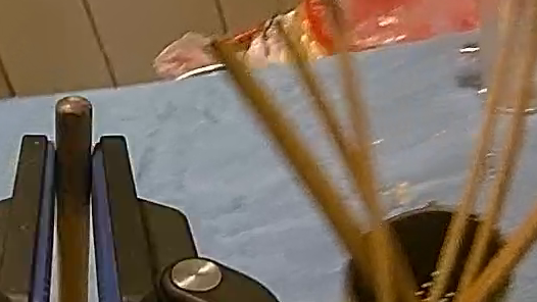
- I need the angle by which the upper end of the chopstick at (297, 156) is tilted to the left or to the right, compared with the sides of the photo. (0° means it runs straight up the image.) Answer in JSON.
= {"direction": "left", "degrees": 34}
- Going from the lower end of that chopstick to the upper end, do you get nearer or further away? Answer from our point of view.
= Nearer
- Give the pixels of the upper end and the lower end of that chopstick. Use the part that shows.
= (216, 38) and (375, 274)
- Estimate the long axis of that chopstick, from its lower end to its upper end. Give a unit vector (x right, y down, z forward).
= [-0.53, -0.74, -0.42]
